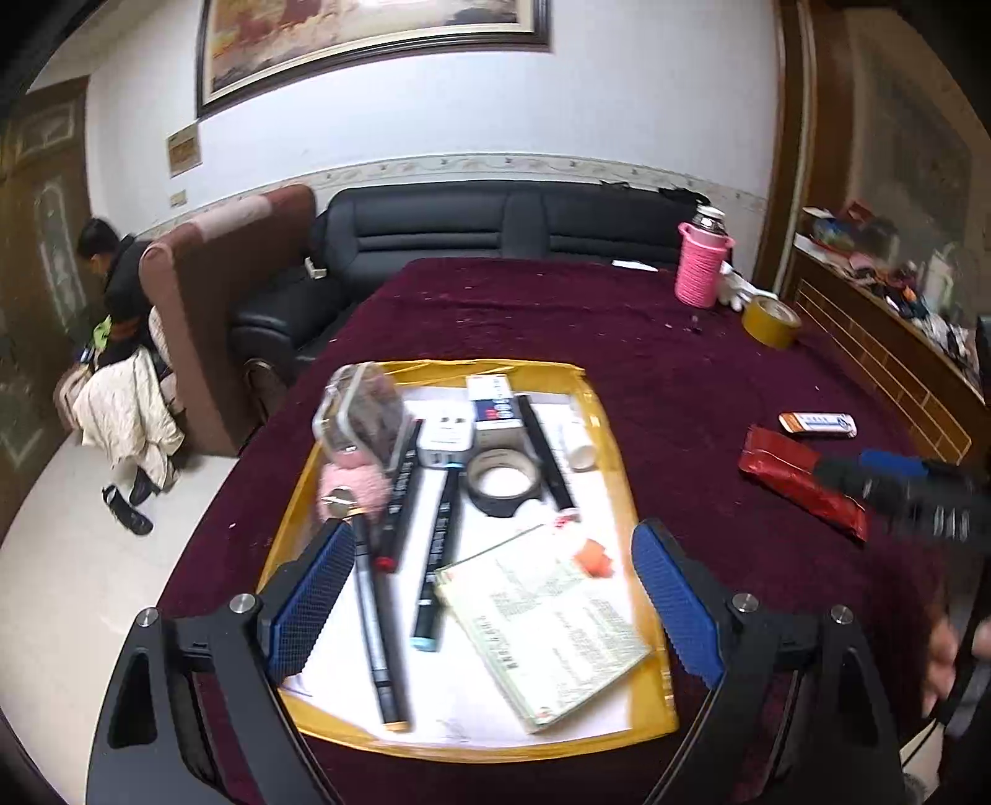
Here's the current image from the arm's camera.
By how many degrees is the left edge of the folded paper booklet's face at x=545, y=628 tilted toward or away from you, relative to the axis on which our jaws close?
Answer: 0°
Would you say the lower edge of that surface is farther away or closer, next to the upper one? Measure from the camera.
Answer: closer
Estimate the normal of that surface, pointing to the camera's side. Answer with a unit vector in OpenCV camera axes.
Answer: x=0.02, y=-0.81, z=-0.59
